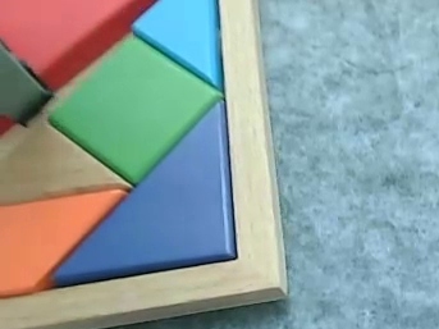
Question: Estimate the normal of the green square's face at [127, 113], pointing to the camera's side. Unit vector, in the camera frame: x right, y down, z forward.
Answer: [-0.34, -0.47, -0.82]

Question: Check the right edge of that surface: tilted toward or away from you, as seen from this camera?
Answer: toward me

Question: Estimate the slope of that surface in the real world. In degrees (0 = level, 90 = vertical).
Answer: 2°

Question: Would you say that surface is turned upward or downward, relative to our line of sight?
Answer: upward

